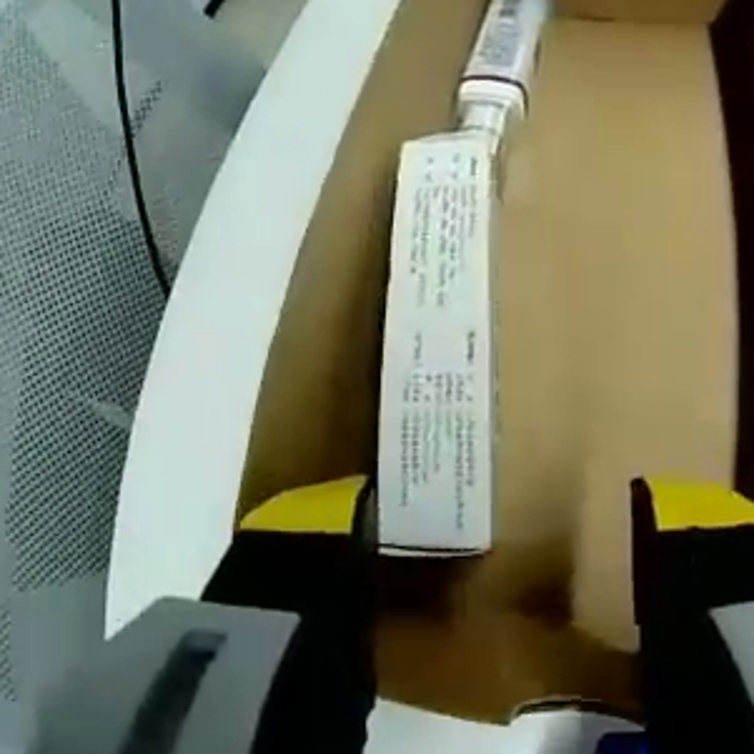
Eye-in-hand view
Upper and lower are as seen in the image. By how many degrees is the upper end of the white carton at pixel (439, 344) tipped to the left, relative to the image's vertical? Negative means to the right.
-1
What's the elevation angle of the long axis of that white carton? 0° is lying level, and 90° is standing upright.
1 degree
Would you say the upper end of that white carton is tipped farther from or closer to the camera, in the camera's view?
farther from the camera
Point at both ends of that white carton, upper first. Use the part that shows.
(448, 132) and (438, 554)
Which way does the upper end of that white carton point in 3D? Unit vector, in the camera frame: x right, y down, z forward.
[0.07, -0.97, 0.24]
